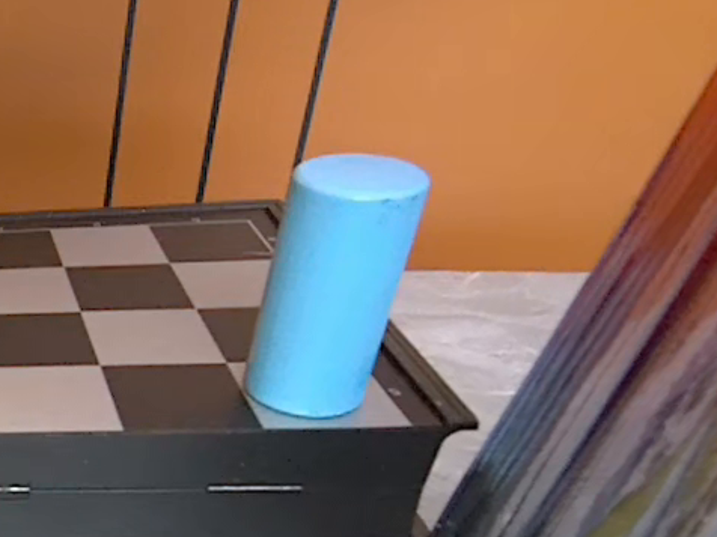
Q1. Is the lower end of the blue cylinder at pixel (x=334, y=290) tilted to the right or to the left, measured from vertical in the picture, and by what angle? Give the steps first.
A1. Ends: lower (x=299, y=416); upper (x=372, y=155)
Result: 16° to the left

